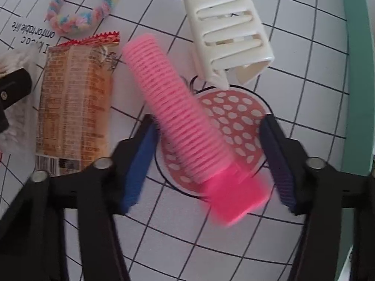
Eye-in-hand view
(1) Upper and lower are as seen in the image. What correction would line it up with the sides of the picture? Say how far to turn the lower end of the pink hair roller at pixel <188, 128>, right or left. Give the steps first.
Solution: Ends: lower <248, 214>; upper <135, 37>
Result: Turn it 32 deg left.
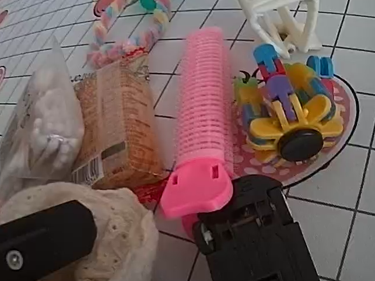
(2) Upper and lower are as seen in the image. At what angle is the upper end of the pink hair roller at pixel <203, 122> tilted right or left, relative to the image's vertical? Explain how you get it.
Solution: Ends: upper <210, 26>; lower <200, 219>
Result: 3 deg right.
